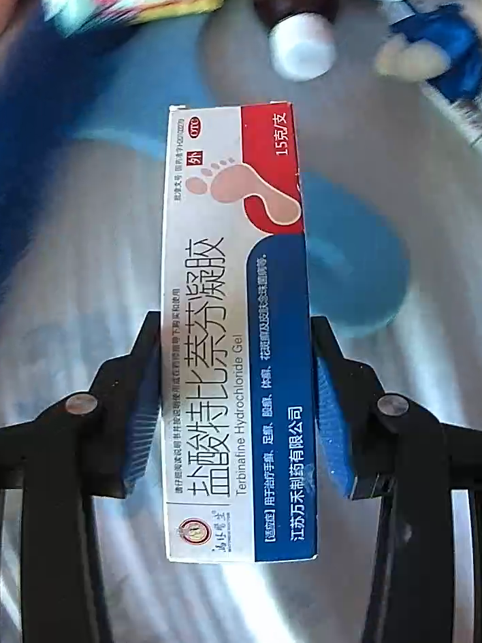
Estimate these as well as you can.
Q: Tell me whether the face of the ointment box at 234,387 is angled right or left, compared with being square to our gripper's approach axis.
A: left
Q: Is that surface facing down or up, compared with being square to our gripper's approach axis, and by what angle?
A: up by 39 degrees
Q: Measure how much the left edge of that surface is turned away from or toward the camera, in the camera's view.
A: away from the camera by 6 degrees
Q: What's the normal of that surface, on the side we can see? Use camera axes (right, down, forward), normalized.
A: [-0.08, -0.16, -0.98]
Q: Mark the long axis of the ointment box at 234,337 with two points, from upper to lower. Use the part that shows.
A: 229,104 and 240,565
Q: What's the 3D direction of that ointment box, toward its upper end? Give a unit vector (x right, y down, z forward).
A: [-0.03, -0.99, 0.15]
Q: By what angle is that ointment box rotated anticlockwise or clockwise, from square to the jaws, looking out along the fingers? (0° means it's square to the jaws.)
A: anticlockwise by 2 degrees
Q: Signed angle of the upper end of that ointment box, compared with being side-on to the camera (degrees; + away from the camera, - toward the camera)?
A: 9
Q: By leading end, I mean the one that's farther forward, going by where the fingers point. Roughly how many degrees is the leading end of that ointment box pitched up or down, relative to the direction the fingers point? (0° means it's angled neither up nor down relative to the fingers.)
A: up by 52 degrees
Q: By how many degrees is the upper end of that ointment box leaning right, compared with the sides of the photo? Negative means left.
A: -1
